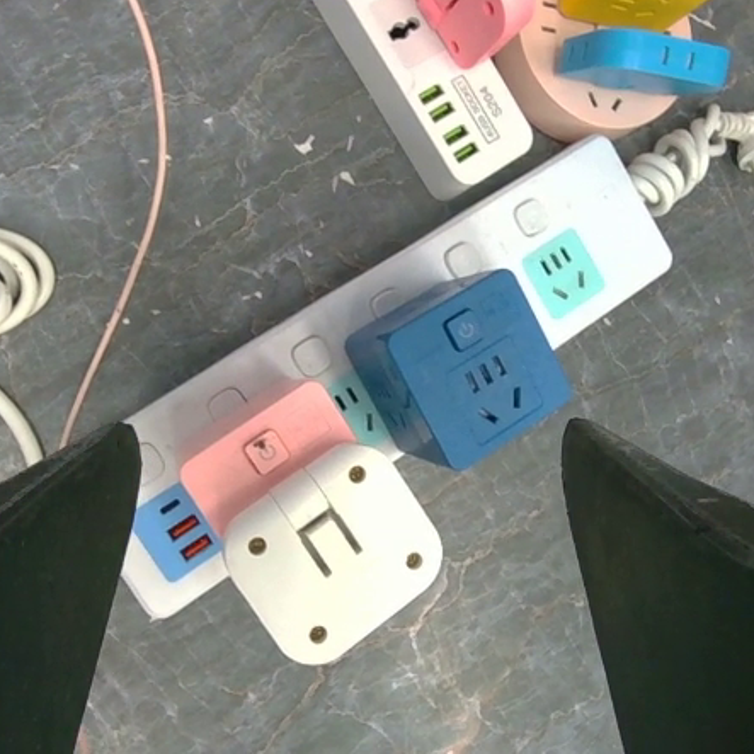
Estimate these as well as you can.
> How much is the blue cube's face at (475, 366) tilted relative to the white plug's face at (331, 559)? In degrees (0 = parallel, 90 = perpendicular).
3°
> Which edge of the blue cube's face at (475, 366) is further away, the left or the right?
the right edge
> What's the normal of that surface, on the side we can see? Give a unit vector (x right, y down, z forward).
(0.30, 0.02, -0.95)
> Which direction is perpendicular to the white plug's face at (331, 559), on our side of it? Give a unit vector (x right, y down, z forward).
(0.28, -0.03, -0.96)
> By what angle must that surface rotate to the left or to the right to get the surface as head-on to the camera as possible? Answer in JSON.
{"turn": "left", "degrees": 13}
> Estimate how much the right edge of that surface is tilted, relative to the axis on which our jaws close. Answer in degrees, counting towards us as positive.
-14
